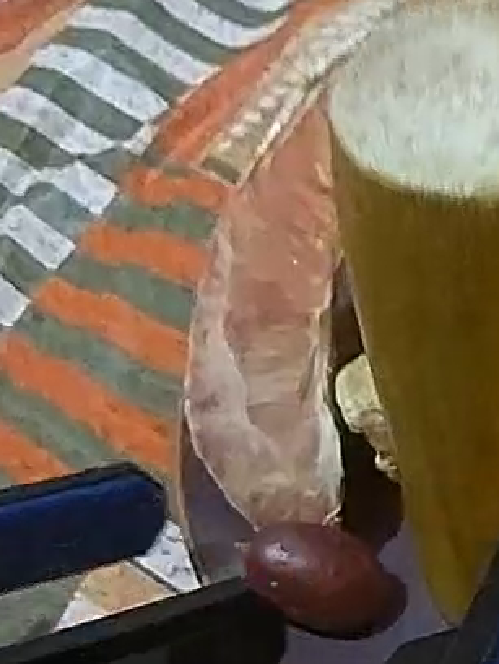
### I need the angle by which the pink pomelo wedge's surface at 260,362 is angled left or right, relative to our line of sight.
Left by 40°.

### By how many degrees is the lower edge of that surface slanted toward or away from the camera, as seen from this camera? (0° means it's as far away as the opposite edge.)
Toward by 1°.

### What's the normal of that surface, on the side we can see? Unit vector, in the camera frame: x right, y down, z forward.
x=-0.66, y=-0.05, z=-0.75

